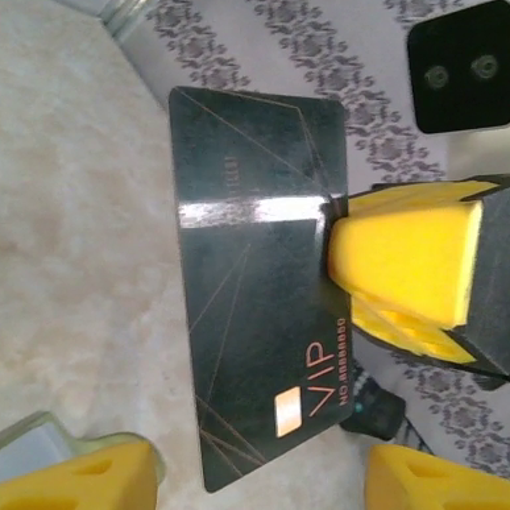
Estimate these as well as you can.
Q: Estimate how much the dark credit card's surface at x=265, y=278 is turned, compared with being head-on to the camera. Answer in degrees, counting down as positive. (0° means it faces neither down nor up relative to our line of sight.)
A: 6
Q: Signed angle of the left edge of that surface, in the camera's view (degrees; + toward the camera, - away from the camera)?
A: 44
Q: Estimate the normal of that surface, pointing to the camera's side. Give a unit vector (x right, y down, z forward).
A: (0.68, 0.04, -0.73)
